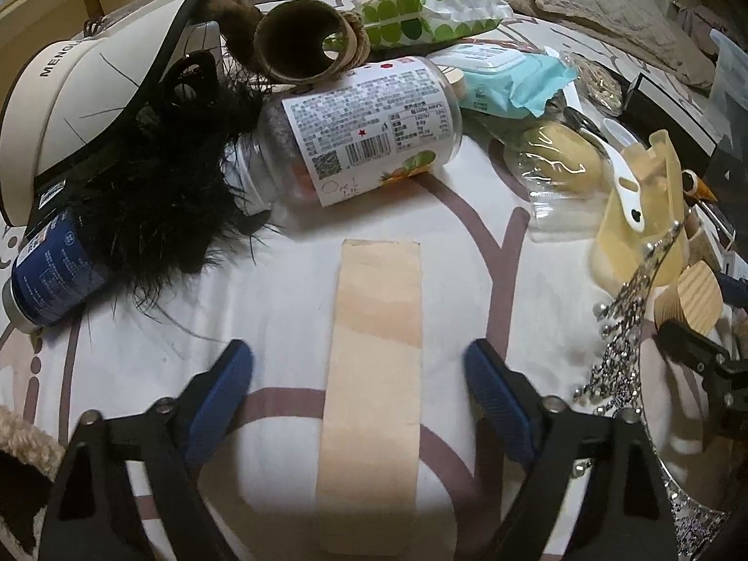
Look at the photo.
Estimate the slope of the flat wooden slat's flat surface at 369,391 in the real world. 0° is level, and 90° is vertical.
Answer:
1 degree
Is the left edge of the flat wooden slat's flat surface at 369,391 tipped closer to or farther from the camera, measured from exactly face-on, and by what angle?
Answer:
farther from the camera by 1 degree
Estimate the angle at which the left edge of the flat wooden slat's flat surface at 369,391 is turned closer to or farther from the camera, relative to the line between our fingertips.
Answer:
farther from the camera by 4 degrees
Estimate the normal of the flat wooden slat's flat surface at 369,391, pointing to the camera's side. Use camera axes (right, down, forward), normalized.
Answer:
[0.00, -0.46, -0.89]
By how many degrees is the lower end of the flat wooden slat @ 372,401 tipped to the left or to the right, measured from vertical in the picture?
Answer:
to the left by 3 degrees
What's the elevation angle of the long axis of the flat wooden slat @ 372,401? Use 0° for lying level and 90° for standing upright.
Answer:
1 degree
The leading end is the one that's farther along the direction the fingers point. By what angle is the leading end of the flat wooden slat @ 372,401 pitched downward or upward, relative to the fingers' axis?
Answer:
upward by 44 degrees
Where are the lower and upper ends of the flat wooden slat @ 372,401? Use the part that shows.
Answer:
362,557 and 378,240
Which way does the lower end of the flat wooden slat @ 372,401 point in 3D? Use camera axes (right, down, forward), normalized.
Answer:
[-0.03, 0.89, -0.46]
